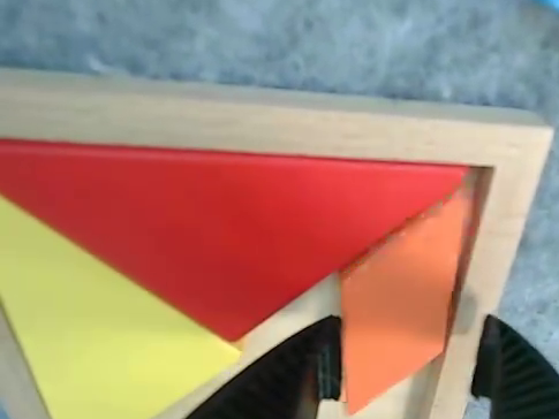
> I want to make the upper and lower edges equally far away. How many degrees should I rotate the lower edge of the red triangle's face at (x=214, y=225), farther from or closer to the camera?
Turn it 35 deg closer to the camera
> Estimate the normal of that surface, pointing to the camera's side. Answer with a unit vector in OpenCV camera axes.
x=-0.06, y=0.54, z=-0.84
